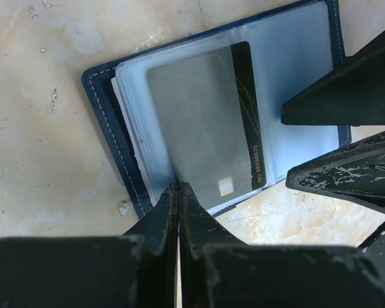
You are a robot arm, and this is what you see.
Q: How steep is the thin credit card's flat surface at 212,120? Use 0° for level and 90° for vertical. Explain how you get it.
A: Normal (right, down, forward): x=0.43, y=0.21, z=-0.88
Up: x=0.41, y=0.22, z=-0.89
Result: 1 degree
